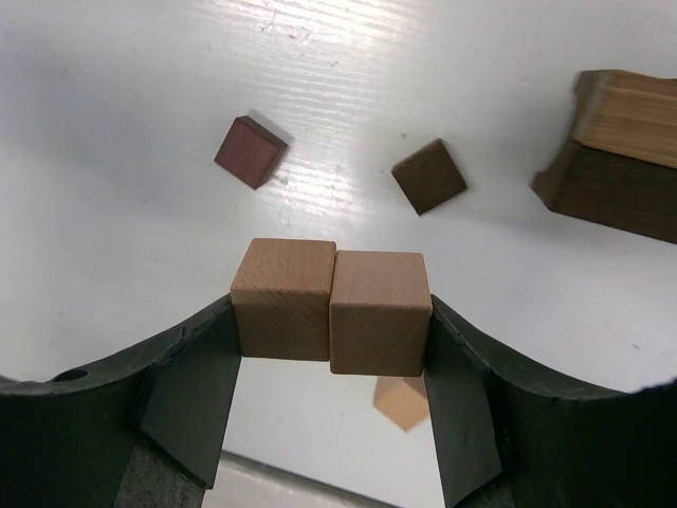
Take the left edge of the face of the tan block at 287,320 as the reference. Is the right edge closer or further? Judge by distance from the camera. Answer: closer
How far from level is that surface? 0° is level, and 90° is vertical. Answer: 10°
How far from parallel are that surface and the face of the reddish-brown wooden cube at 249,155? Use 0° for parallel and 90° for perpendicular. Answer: 10°
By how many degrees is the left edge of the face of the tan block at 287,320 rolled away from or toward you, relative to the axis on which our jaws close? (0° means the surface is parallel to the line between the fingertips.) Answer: away from me by 4°
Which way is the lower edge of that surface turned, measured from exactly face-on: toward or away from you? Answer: away from me
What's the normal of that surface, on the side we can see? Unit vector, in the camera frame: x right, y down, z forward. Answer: x=-0.10, y=0.51, z=-0.85
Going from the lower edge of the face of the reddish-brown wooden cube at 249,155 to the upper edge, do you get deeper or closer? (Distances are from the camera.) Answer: closer
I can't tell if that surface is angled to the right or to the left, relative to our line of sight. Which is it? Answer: to the left
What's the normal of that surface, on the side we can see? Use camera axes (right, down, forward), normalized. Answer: x=-0.19, y=0.37, z=-0.91
